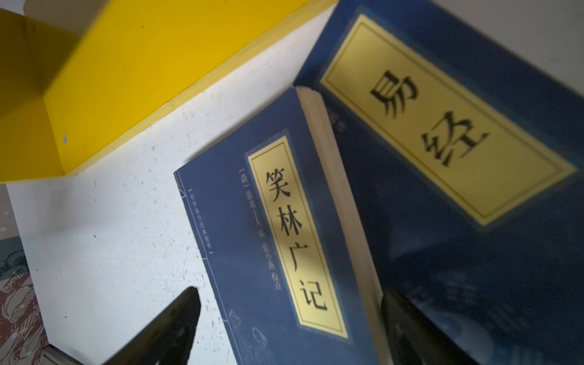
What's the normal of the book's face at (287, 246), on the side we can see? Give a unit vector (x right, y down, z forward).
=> x=-0.57, y=0.19, z=-0.80
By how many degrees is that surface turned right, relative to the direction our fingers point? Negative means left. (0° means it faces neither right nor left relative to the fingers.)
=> -36
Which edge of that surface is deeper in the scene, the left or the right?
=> left
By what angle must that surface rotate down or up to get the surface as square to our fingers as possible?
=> turn it 14 degrees down
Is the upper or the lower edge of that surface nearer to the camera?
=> upper
